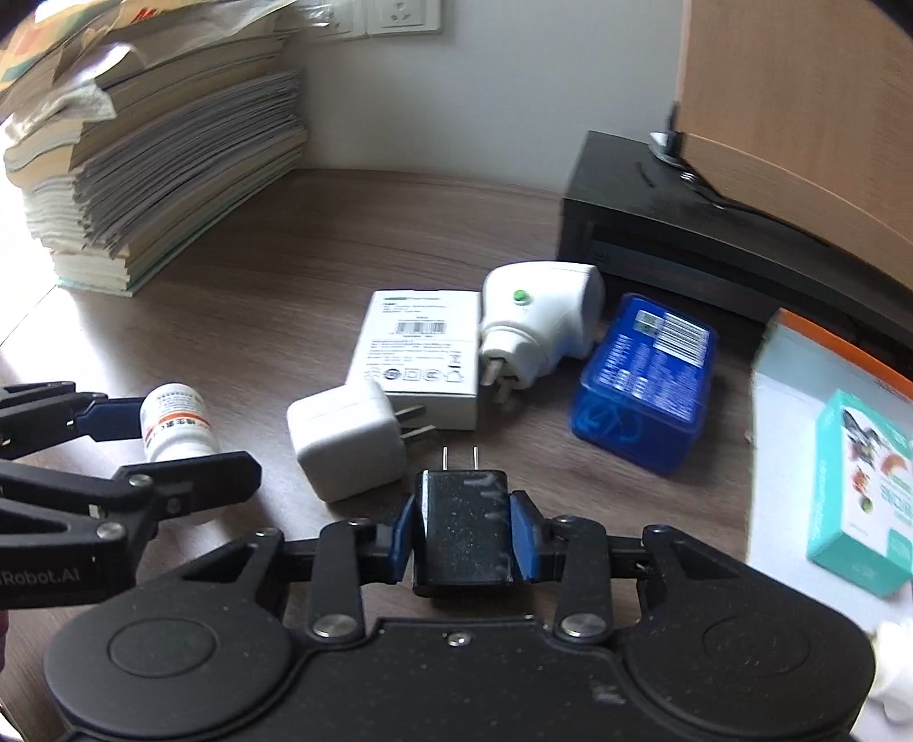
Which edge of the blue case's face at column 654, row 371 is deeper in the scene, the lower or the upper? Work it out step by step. Normal (right, down, forward): [-0.01, -0.70, -0.71]
Result: upper
